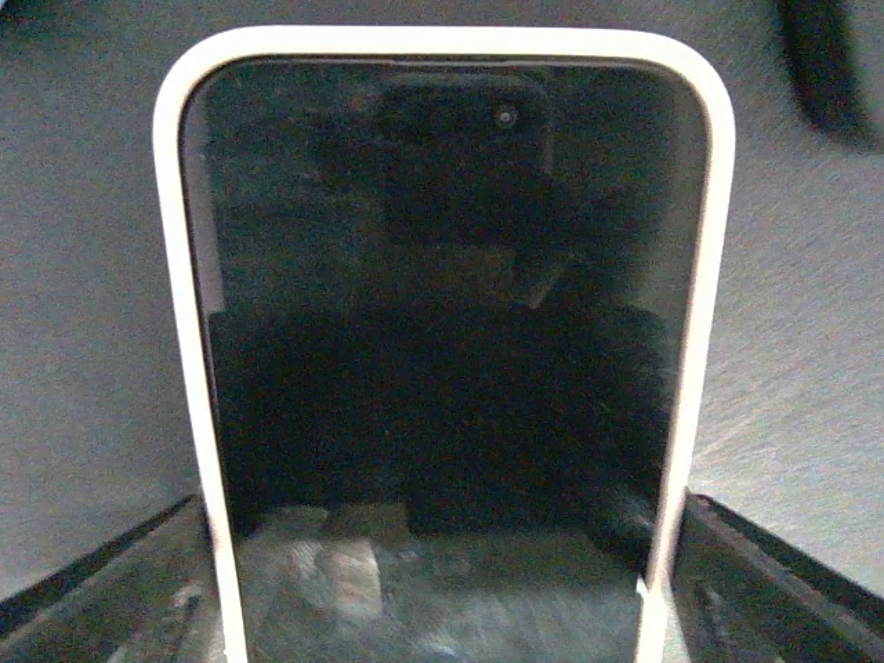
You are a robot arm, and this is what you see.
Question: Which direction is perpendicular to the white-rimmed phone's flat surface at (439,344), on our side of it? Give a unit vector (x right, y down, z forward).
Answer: (0.05, 0.25, -0.97)

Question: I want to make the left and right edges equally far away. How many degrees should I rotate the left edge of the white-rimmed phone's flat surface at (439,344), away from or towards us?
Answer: Turn it 3° away from us

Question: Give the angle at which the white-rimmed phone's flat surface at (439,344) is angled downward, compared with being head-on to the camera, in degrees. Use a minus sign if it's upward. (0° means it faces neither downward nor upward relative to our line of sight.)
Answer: 16

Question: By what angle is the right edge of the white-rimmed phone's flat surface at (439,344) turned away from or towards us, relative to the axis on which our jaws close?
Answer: 4° away

